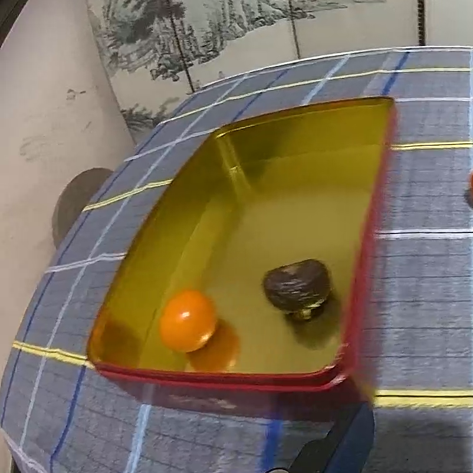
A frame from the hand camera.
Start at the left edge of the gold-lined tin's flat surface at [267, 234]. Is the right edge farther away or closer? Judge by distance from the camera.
Closer.
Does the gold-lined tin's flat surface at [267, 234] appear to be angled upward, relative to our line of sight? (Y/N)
Y
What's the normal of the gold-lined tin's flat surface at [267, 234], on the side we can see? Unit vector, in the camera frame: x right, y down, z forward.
x=-0.44, y=-0.69, z=-0.57
